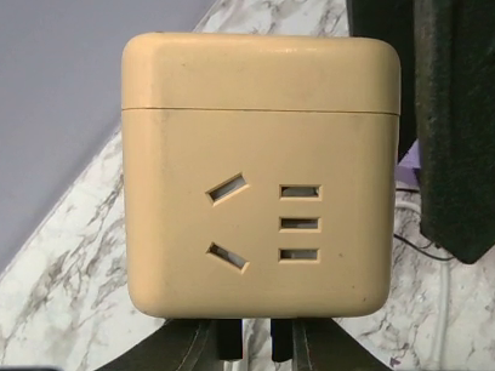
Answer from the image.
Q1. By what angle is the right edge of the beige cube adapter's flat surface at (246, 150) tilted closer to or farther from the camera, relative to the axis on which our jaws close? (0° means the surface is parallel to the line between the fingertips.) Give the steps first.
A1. Normal (right, down, forward): x=0.00, y=0.09, z=-1.00
Line between the fingertips: x=1.00, y=0.00, z=-0.07
Result: 4° farther

